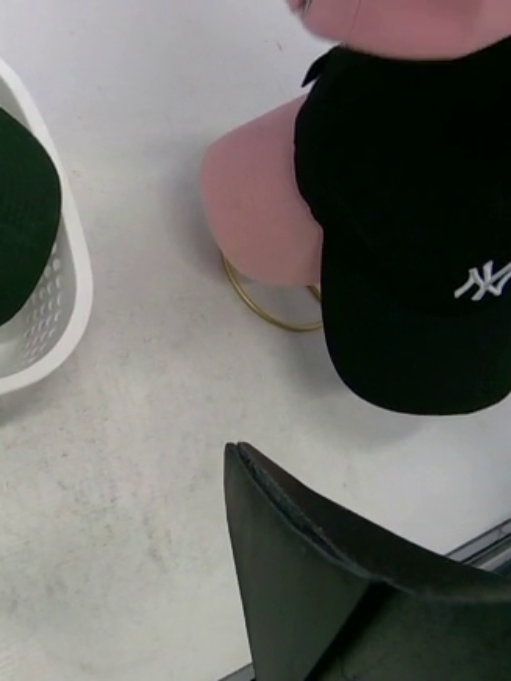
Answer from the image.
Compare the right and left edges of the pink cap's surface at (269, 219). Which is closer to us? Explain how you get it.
Normal (right, down, forward): x=-0.28, y=0.33, z=-0.90
Result: Right

